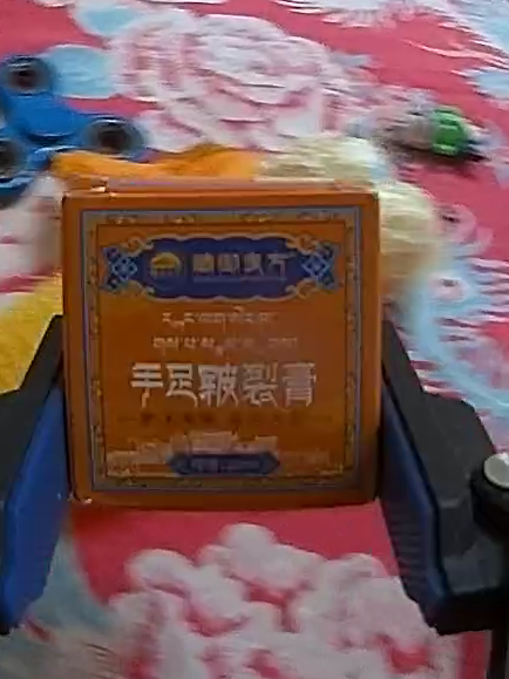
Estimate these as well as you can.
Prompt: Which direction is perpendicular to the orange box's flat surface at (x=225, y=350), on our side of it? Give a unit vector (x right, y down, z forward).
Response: (0.00, 0.18, -0.98)

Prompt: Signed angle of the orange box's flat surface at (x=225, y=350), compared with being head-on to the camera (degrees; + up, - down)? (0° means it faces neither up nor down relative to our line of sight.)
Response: -11

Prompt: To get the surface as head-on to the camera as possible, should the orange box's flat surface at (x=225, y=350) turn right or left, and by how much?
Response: turn it right by 2°

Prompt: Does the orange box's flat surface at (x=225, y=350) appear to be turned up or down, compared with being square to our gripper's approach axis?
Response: up

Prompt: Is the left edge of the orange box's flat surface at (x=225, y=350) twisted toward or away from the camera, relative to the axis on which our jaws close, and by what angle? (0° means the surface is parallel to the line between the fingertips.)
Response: away by 2°

